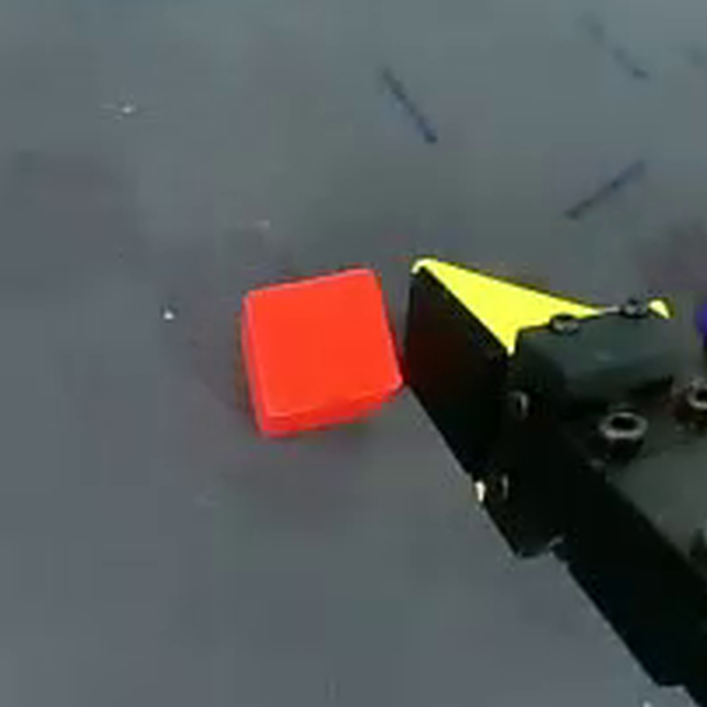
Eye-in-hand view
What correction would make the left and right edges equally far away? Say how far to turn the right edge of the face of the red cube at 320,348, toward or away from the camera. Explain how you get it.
Normal (right, down, forward): [0.17, -0.24, -0.95]
Result: Turn it 8 deg toward the camera.
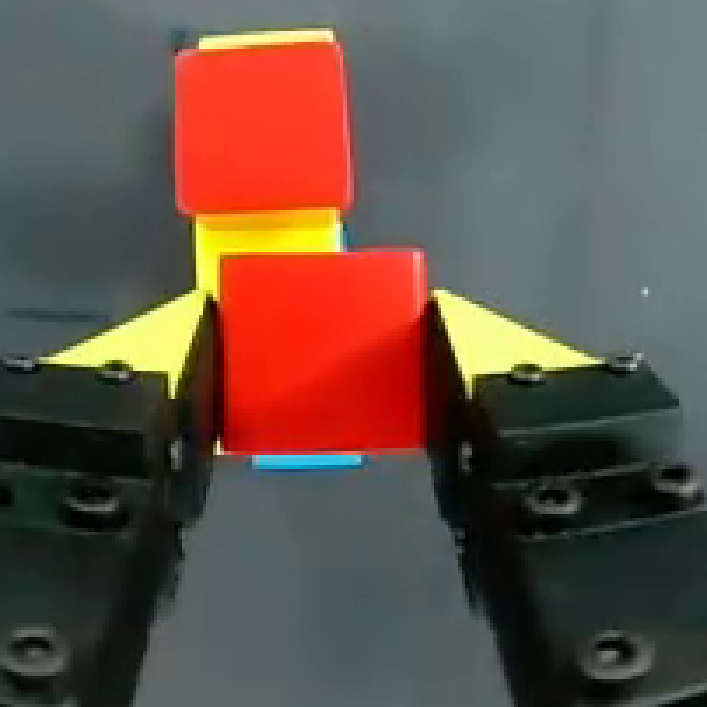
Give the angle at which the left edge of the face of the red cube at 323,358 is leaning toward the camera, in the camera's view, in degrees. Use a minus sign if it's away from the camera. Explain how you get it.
Normal (right, down, forward): [0.05, -0.05, -1.00]
Result: 1
